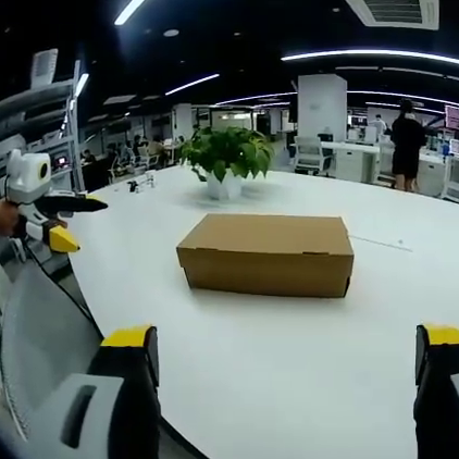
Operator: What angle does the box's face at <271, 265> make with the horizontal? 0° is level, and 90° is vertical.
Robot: 90°.
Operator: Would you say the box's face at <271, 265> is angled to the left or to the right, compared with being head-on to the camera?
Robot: To the left.
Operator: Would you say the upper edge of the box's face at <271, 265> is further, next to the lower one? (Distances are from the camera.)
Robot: No.
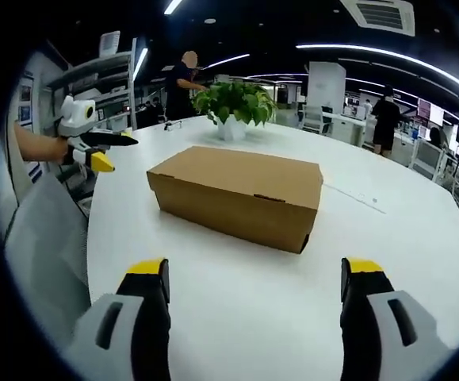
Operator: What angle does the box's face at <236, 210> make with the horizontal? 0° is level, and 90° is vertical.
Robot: 89°.
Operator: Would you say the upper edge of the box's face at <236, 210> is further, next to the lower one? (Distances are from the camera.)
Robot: No.
